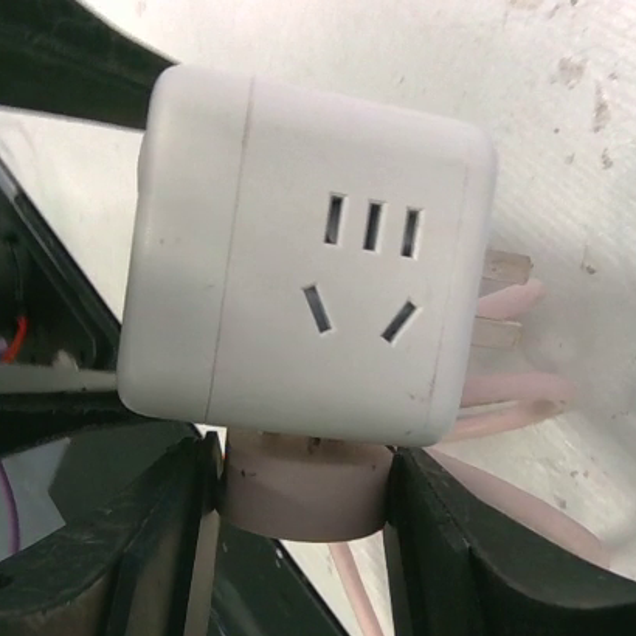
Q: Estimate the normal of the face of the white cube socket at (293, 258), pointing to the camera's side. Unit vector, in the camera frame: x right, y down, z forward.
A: (0.12, 0.06, -0.99)
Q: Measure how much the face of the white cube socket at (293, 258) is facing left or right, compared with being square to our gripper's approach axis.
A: 8 degrees right
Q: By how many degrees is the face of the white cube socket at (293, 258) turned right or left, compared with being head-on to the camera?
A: 5 degrees right
